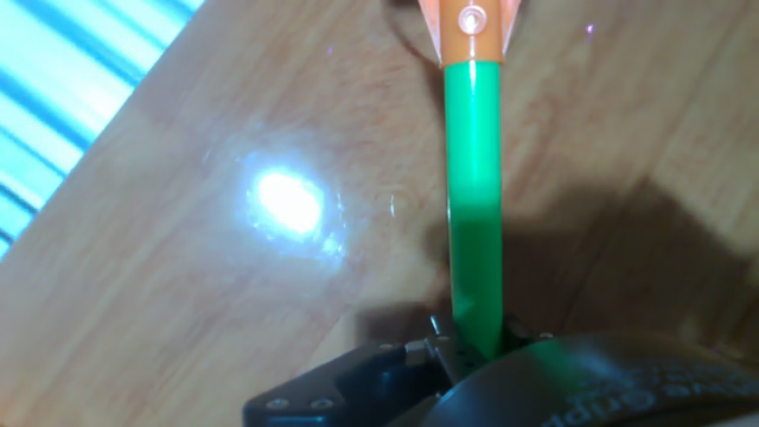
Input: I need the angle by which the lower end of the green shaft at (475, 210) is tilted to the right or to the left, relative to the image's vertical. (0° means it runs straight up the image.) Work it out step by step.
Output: Ends: lower (481, 358); upper (470, 62)
Result: to the right by 2 degrees
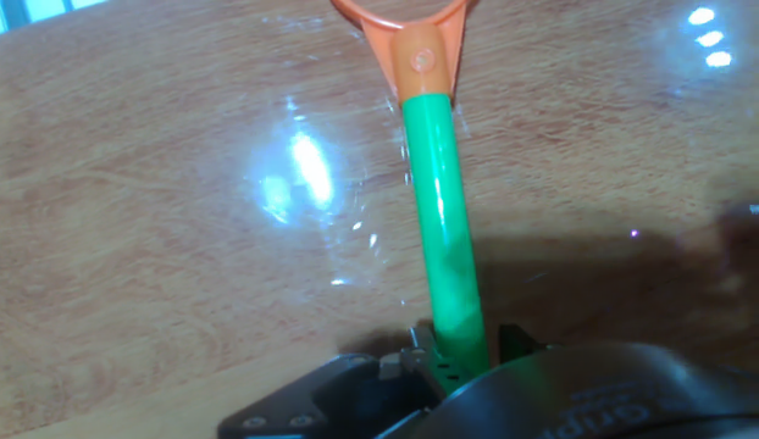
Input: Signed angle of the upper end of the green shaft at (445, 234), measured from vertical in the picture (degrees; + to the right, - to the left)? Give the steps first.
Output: Ends: upper (423, 95); lower (469, 376)
Result: -9
